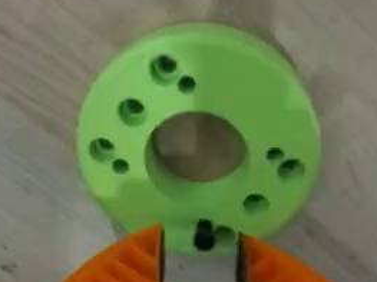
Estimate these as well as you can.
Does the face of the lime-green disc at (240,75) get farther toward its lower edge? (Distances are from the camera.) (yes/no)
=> Yes.
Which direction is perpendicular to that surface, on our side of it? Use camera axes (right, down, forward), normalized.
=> x=-0.09, y=0.41, z=-0.91
